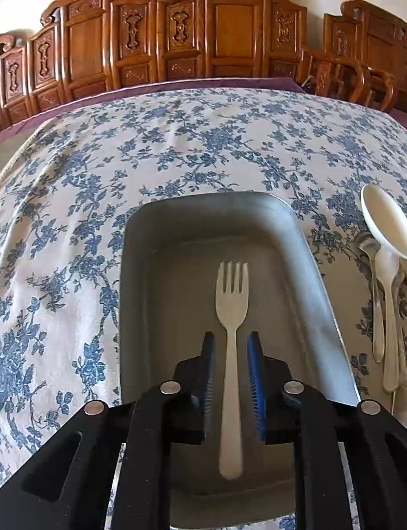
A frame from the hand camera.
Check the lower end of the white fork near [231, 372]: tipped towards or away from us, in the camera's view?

Towards

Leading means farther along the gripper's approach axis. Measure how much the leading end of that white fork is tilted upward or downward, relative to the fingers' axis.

Up by 45 deg

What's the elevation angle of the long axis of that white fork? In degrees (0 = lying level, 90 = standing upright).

1 deg

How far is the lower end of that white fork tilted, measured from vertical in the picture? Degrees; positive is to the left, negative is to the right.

0

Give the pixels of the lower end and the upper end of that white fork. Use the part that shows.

[230, 479] and [232, 262]

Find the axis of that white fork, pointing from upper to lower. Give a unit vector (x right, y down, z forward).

[-0.07, 0.84, -0.54]

